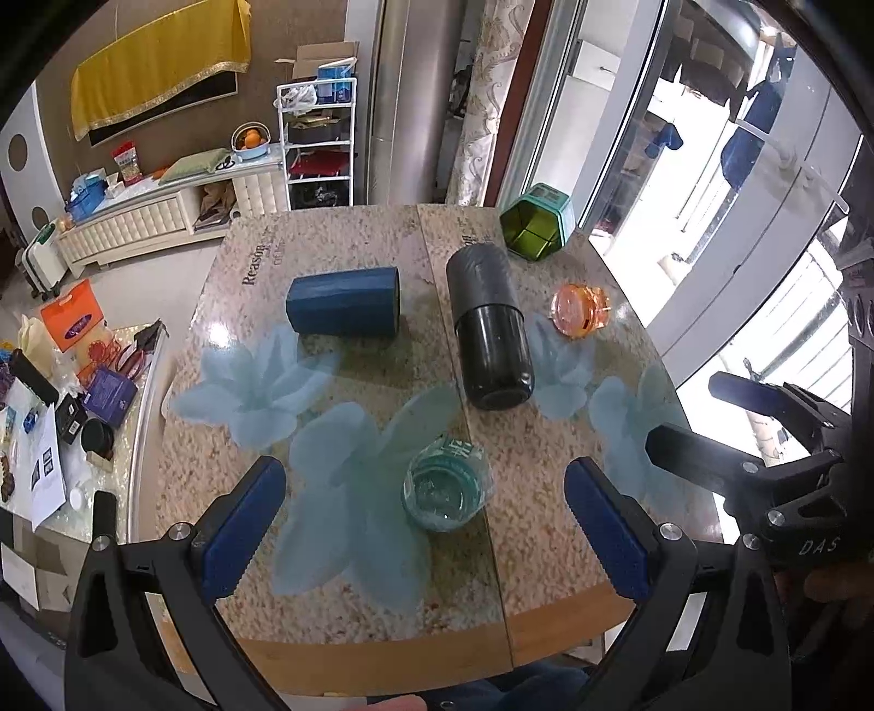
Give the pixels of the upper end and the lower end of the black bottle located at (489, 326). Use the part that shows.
(472, 244) and (503, 409)
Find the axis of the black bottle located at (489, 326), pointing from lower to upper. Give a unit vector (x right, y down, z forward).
(-0.09, -0.90, 0.43)
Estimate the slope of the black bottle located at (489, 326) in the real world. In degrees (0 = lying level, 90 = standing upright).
8°
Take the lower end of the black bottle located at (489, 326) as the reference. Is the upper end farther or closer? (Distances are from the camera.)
farther
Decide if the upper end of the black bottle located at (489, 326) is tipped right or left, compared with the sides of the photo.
left
